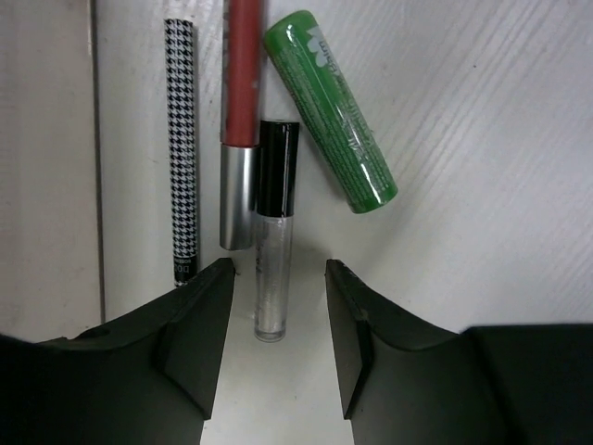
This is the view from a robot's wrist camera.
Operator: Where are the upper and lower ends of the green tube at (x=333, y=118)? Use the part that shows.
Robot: (x=282, y=19) and (x=379, y=206)
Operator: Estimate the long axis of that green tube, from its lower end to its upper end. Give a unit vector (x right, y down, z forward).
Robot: x=-0.50, y=-0.81, z=-0.32
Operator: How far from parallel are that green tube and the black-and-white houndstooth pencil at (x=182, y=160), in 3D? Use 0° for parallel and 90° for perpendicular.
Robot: 34°.
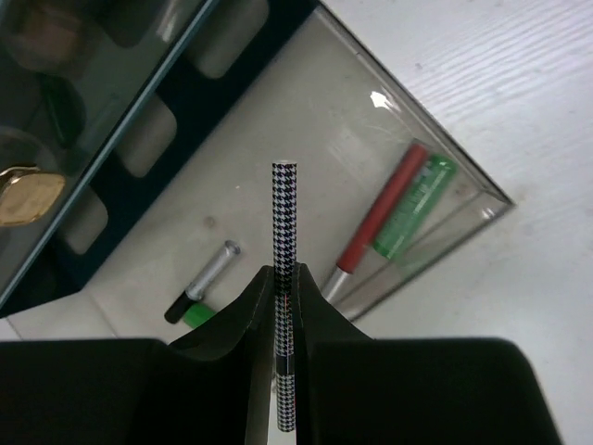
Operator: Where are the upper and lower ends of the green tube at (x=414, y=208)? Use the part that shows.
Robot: (x=446, y=157) and (x=383, y=256)
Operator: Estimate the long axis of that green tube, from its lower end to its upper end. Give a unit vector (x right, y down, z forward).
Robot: x=0.43, y=-0.83, z=-0.35
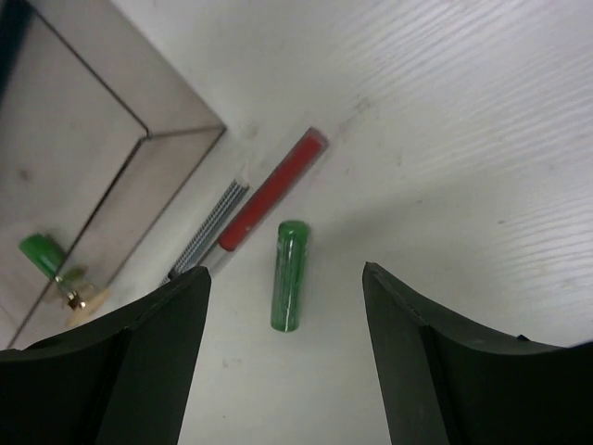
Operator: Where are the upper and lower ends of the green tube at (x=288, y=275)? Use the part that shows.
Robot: (x=295, y=220) and (x=282, y=331)
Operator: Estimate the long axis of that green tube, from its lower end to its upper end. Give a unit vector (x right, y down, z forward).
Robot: x=0.11, y=-0.95, z=-0.28
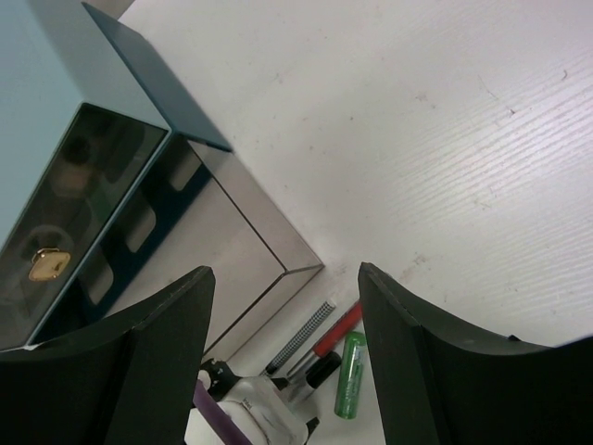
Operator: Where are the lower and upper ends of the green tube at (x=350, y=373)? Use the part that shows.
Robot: (x=344, y=418) and (x=357, y=331)
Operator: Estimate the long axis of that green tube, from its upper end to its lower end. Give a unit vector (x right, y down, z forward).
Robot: x=-0.13, y=0.99, z=0.04
